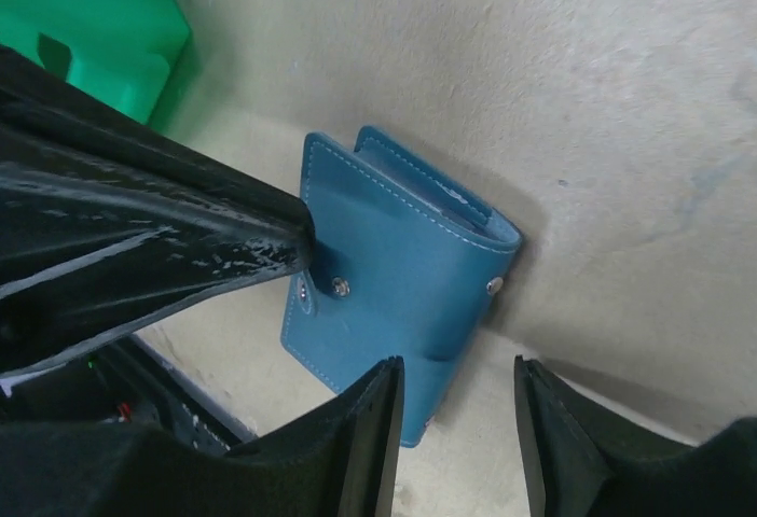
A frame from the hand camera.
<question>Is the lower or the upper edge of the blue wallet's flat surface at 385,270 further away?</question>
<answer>lower</answer>
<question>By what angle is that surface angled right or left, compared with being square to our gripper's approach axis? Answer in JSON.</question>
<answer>{"direction": "left", "degrees": 34}</answer>
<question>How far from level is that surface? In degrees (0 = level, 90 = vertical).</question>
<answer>2°</answer>
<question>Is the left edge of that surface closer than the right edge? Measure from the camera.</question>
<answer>no</answer>
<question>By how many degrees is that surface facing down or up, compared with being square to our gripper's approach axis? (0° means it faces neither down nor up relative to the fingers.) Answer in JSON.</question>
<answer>{"direction": "up", "degrees": 25}</answer>
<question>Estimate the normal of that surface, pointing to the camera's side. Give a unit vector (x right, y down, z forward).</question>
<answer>[-0.66, 0.31, -0.69]</answer>
